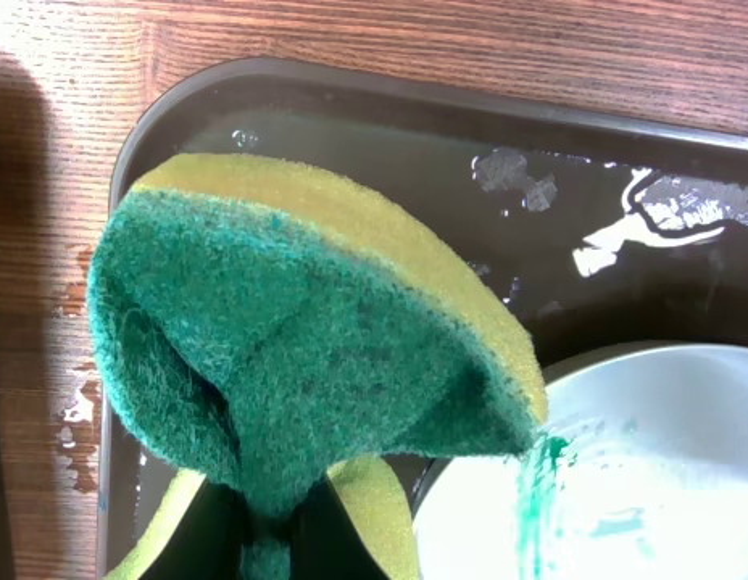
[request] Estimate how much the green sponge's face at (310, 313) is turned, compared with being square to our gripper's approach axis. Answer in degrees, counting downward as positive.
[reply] 2
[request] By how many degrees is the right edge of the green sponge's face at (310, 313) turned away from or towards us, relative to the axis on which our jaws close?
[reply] Towards by 5 degrees.
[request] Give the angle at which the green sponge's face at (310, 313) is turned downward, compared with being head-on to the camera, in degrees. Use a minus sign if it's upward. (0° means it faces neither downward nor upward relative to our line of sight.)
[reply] 30
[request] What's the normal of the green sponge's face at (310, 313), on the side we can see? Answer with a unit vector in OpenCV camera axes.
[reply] [0.08, 0.47, -0.88]
